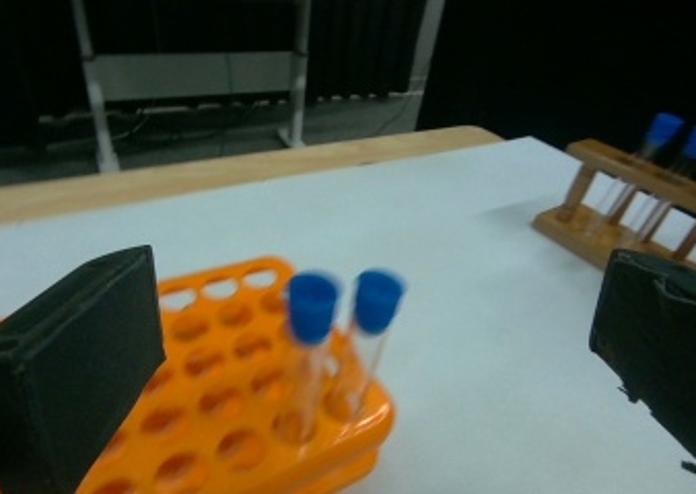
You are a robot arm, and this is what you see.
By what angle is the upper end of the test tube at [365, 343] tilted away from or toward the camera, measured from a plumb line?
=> Away by 1°.
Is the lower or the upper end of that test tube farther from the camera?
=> Lower.
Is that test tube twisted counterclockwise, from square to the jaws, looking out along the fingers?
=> No.
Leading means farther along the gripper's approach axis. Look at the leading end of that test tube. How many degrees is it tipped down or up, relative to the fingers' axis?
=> Down by 73°.
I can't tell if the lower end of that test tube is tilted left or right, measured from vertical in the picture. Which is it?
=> Left.
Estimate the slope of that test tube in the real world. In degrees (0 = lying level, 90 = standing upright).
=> 88°.
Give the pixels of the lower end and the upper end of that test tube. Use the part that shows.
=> [343, 420] and [385, 271]
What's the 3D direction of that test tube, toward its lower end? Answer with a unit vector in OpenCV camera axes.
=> (-0.17, 0.80, 0.57)
